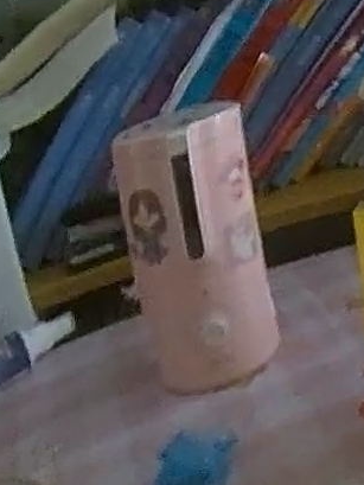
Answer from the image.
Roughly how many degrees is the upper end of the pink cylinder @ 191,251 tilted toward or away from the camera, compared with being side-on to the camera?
toward by 17 degrees
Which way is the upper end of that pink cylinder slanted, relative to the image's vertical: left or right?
left
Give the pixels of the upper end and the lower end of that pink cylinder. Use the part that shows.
171,113 and 221,388
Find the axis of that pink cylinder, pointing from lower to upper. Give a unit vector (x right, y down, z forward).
[-0.23, -0.94, -0.27]
